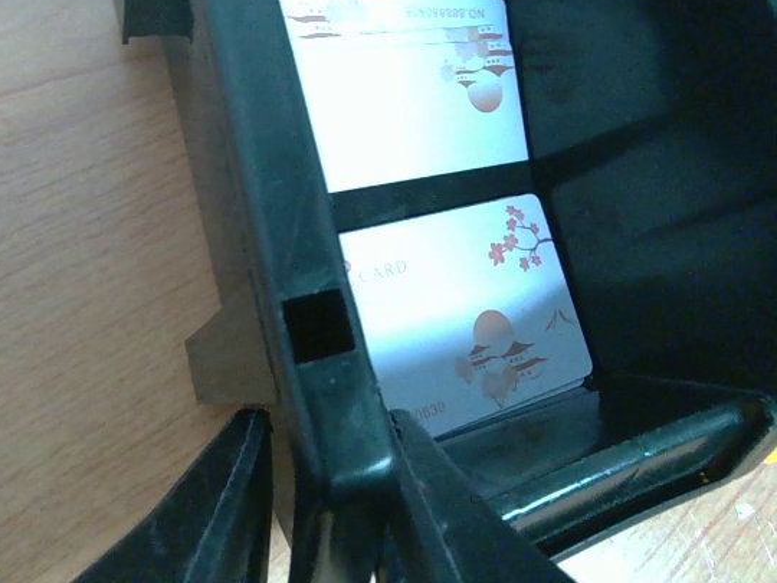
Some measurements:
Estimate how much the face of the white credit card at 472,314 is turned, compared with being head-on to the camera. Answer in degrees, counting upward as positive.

8

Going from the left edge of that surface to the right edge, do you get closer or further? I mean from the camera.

Further.

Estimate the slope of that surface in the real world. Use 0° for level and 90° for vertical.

2 deg.

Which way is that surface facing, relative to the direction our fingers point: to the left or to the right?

Right.

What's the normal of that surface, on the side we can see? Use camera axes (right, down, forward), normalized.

x=0.41, y=-0.15, z=-0.90

